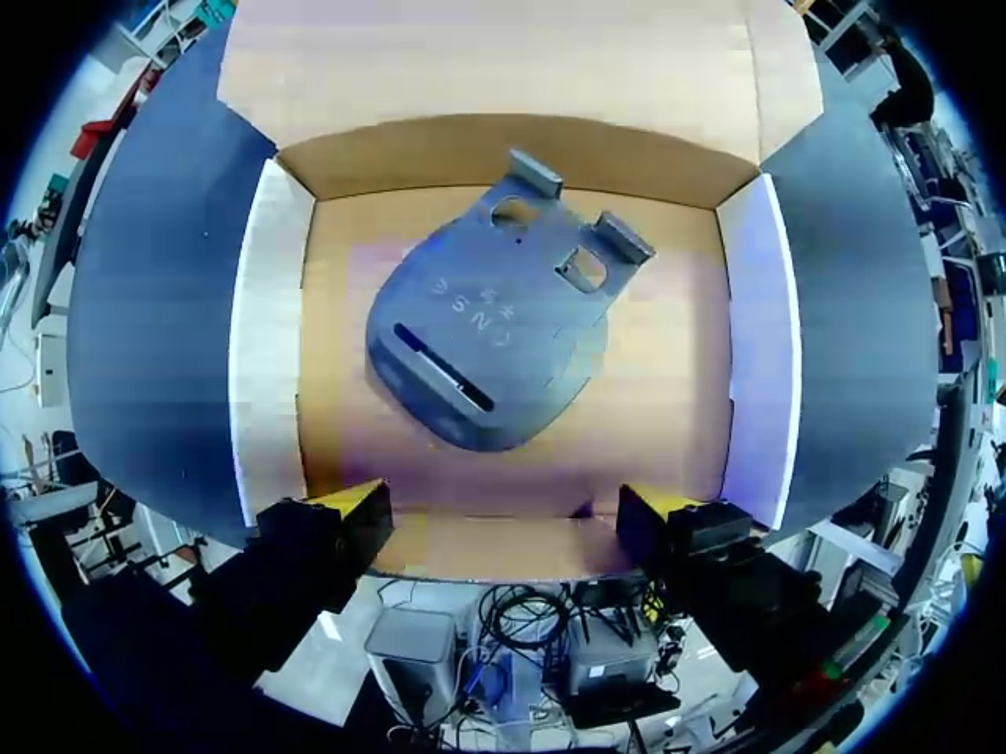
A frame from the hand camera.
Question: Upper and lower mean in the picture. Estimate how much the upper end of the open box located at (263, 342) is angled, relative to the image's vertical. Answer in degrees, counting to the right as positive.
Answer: 2

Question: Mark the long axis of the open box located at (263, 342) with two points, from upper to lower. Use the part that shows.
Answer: (294, 163) and (279, 522)

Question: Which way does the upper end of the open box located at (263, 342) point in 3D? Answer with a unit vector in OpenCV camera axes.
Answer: x=-0.02, y=-1.00, z=0.00

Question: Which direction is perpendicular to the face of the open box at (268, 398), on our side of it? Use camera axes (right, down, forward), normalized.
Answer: x=0.97, y=-0.04, z=-0.22

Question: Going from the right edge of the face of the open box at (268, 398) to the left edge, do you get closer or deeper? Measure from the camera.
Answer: Closer.

